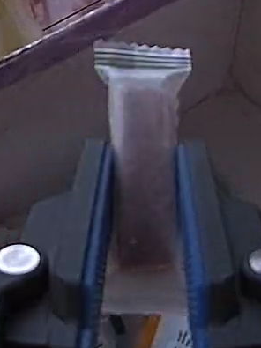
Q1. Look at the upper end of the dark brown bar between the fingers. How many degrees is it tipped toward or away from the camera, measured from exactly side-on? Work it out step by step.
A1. Ends: upper <144, 39>; lower <147, 316>
Axis, lower to upper (right, down, forward): [-0.01, -1.00, 0.02]
Result: 1 degree away from the camera

